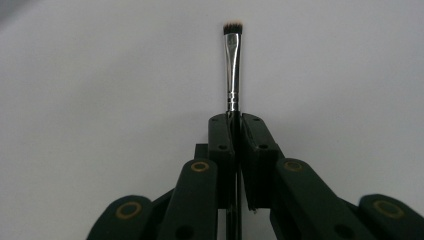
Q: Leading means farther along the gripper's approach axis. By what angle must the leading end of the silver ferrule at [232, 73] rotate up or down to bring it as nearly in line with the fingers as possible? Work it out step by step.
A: Ends: upper [232, 33]; lower [233, 111]
Axis, lower to upper (right, down, forward): (0.01, -1.00, 0.09)
Fingers: (0.00, -0.30, 0.95)
Result: Turn it down by 67 degrees.
